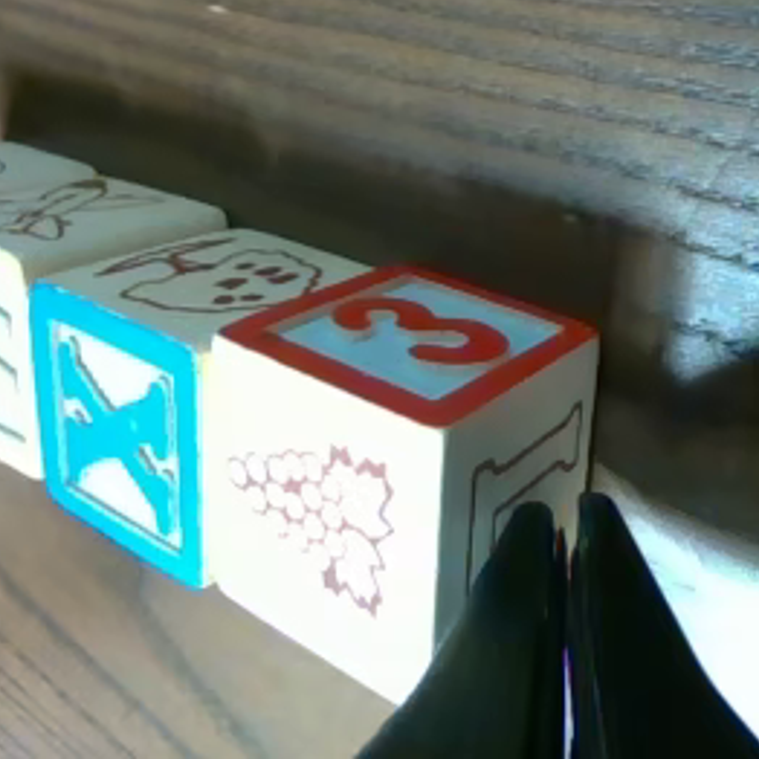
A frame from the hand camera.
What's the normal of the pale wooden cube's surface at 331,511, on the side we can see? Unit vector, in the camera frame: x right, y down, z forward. x=-0.65, y=0.31, z=-0.70
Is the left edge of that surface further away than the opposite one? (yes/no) yes
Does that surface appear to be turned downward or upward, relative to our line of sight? downward
